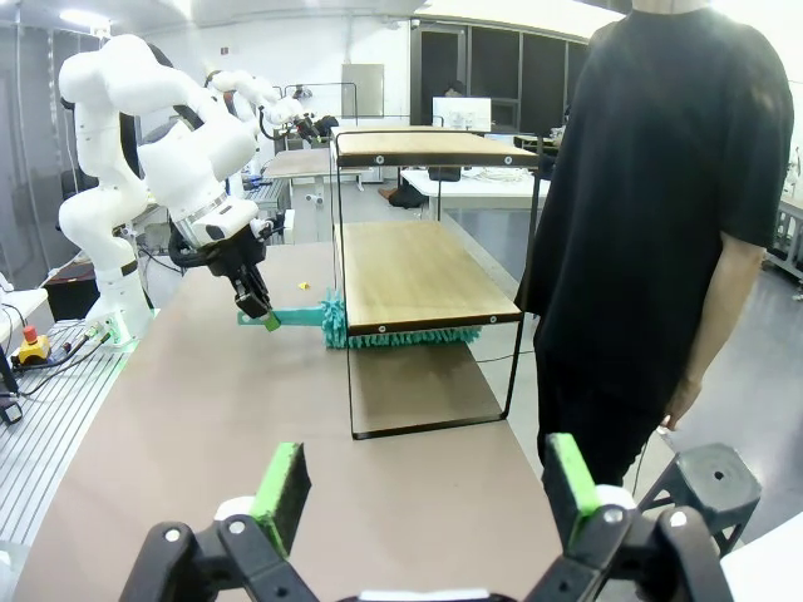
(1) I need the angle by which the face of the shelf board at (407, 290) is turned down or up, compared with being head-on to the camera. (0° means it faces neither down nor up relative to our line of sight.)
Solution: up by 65 degrees
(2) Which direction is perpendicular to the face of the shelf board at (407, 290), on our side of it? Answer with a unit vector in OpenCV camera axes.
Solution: [-0.05, -0.89, -0.45]
